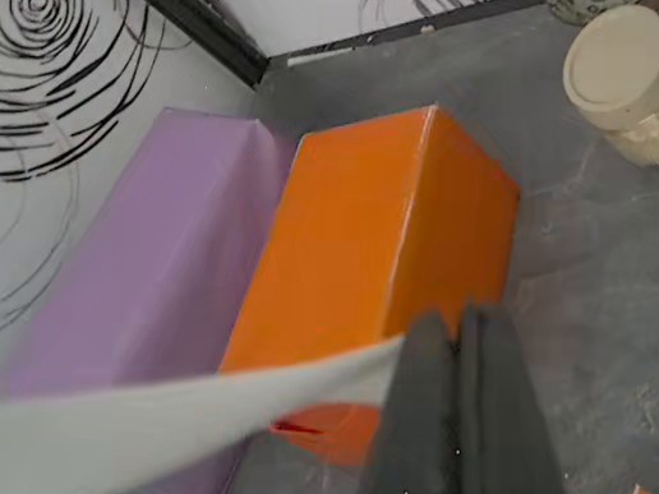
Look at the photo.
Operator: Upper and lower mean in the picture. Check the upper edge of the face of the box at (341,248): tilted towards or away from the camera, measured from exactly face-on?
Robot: Away.
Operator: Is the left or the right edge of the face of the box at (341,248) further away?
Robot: Left.
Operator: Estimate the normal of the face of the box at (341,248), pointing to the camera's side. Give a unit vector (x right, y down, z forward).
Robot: (-0.66, -0.45, -0.60)
